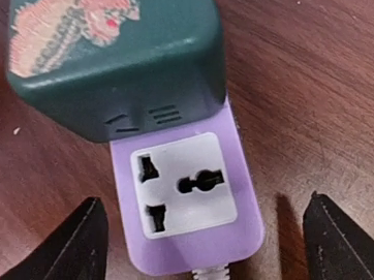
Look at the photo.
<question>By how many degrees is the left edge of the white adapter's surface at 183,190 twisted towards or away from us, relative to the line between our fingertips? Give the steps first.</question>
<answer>Normal (right, down, forward): [-0.20, -0.23, -0.95]
Line between the fingertips: [1.00, -0.01, -0.06]
Result: away by 8 degrees</answer>
